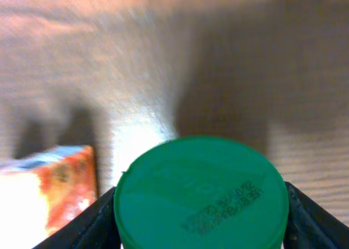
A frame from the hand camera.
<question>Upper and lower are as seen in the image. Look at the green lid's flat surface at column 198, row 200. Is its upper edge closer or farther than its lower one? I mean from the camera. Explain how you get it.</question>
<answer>Normal (right, down, forward): x=-0.06, y=-0.69, z=-0.72
Result: Farther.</answer>
